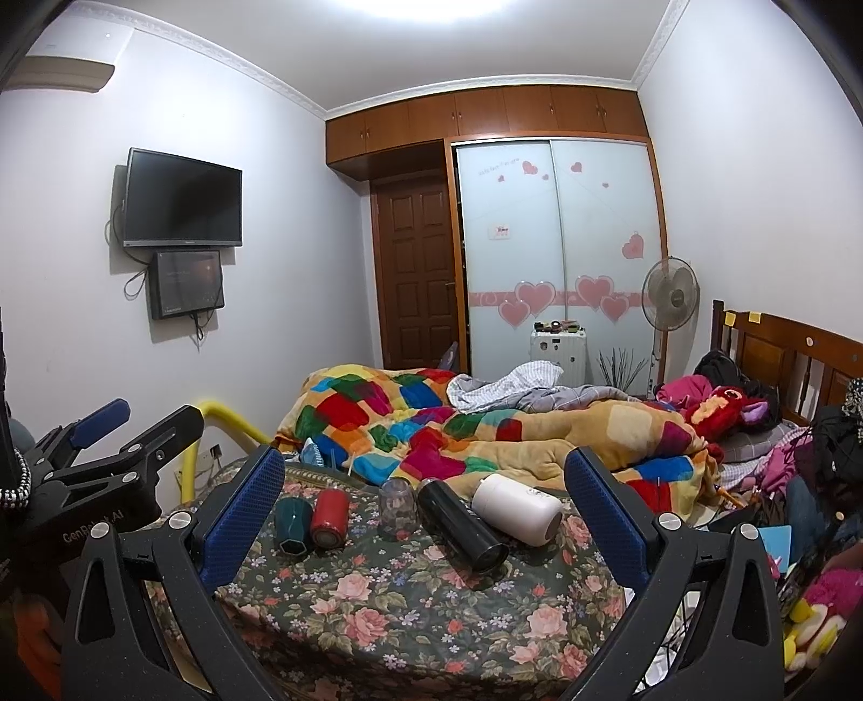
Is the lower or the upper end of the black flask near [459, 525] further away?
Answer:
upper
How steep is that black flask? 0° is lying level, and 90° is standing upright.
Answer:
1 degree
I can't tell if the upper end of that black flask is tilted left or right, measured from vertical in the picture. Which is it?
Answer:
left
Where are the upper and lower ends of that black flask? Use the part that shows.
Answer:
[423, 480] and [496, 568]
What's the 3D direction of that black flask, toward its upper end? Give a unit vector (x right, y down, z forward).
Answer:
(-0.42, -0.19, 0.89)
